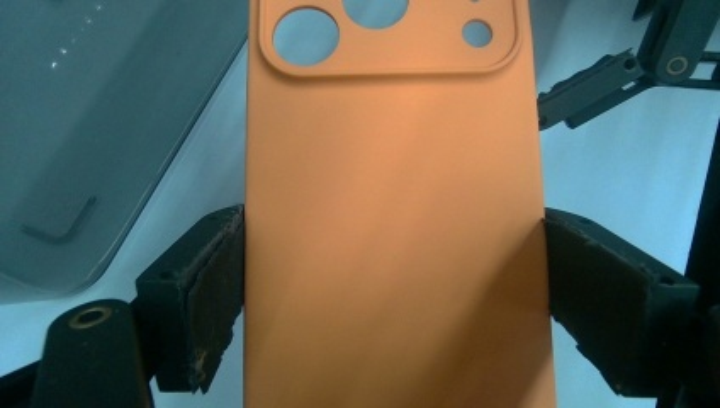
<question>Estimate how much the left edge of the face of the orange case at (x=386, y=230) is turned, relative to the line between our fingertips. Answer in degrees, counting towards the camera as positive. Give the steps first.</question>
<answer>Normal (right, down, forward): x=0.00, y=-0.06, z=-1.00
Line between the fingertips: x=1.00, y=0.00, z=0.00
Result: 0</answer>
